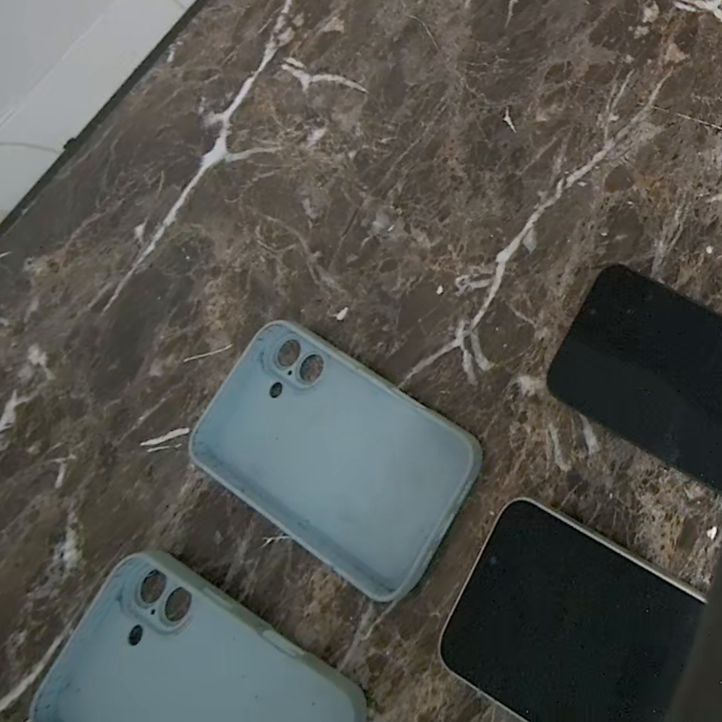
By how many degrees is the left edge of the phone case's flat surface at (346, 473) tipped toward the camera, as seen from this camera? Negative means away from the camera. -37
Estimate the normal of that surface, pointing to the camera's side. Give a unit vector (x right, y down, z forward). x=-0.59, y=-0.14, z=-0.79
